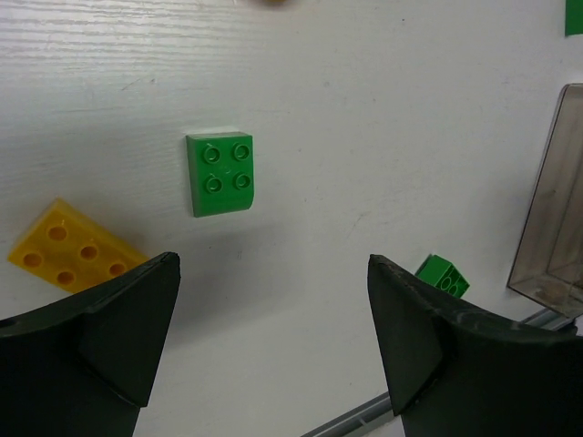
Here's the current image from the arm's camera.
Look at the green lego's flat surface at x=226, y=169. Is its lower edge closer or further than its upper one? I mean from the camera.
further
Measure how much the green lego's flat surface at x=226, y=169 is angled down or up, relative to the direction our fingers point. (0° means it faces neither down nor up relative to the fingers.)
29° up
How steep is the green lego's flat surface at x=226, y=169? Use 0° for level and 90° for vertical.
3°
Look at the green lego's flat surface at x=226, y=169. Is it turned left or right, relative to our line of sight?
right
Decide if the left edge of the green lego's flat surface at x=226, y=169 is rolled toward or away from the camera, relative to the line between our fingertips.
toward the camera
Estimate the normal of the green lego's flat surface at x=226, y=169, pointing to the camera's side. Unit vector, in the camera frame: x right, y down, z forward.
x=0.43, y=0.32, z=-0.84
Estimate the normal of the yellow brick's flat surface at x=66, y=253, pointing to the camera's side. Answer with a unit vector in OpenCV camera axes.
x=0.47, y=0.29, z=-0.83
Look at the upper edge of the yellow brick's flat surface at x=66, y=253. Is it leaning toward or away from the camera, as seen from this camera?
toward the camera
